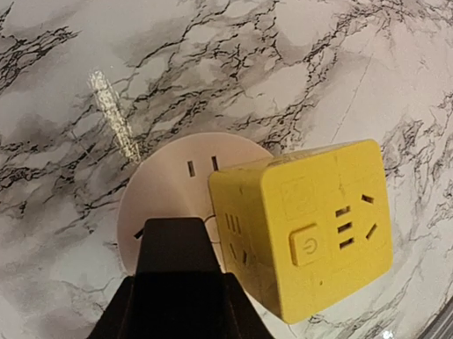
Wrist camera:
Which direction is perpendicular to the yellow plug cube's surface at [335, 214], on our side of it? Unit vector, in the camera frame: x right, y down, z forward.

(0.32, -0.03, -0.95)

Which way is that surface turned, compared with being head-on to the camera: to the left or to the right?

to the right

